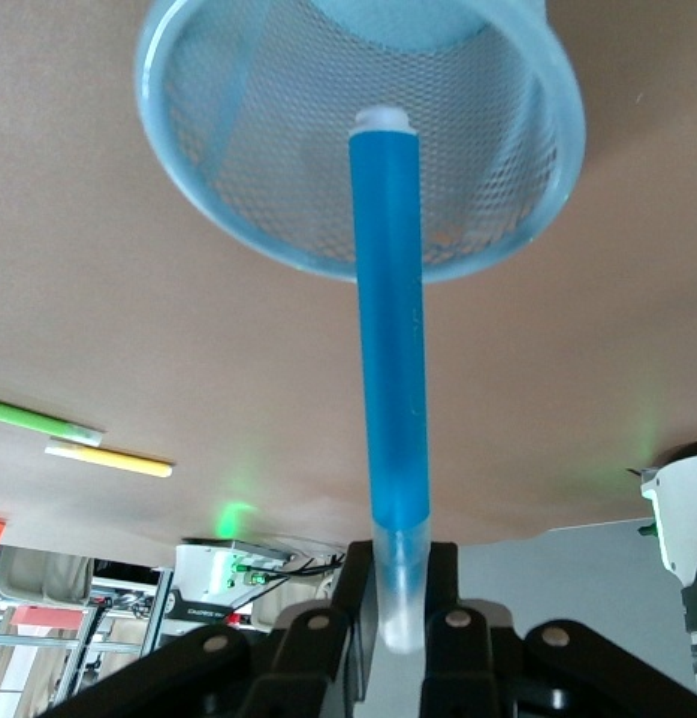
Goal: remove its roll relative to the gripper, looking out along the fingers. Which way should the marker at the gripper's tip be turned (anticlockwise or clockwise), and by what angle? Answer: Turn it clockwise by 1°
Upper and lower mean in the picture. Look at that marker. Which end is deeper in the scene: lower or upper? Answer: Lower
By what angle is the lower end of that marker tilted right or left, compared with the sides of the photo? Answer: Right by 3°
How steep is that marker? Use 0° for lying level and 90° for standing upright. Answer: 48°
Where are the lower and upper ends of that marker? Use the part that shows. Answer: (407, 653) and (379, 106)
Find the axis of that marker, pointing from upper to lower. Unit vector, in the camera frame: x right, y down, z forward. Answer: x=0.07, y=0.97, z=0.23
